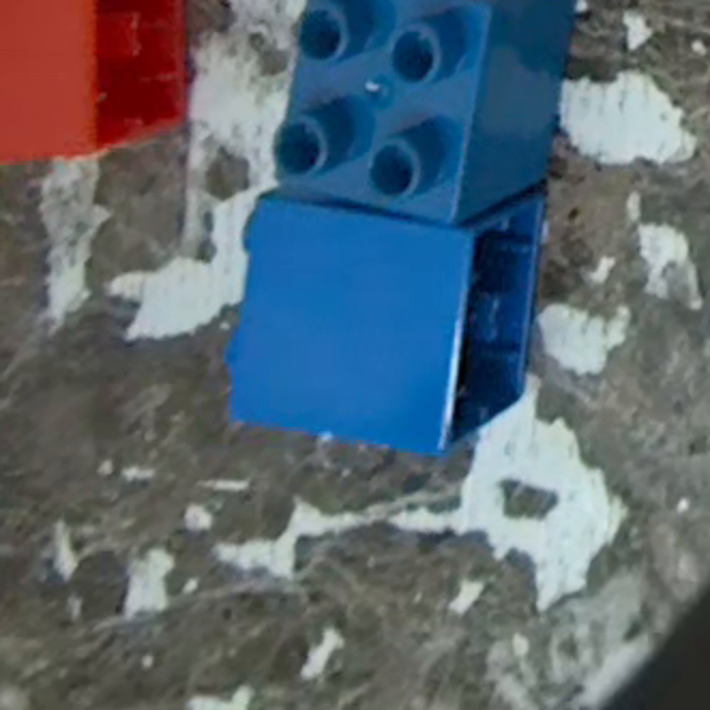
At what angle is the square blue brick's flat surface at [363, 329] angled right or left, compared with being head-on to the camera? 45° left
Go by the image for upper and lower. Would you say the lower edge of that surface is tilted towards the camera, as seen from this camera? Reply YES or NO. NO
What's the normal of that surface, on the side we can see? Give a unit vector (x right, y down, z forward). x=-0.67, y=0.32, z=-0.67
